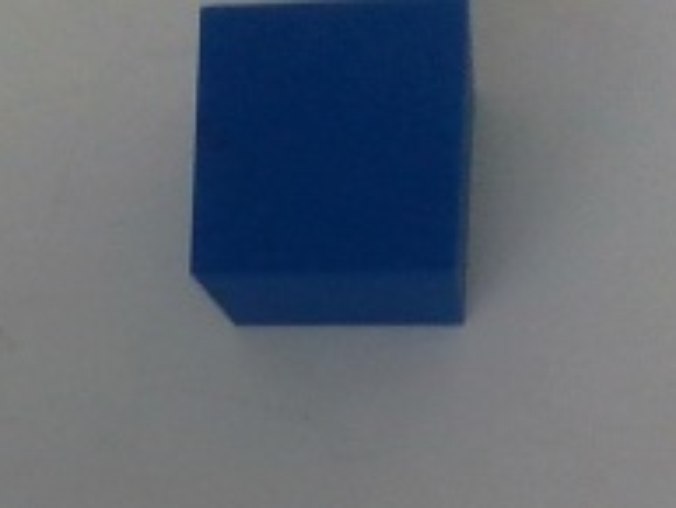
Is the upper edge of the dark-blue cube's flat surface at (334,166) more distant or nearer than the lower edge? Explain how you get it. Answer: Normal (right, down, forward): (-0.08, -0.25, -0.96)
Result: More distant.
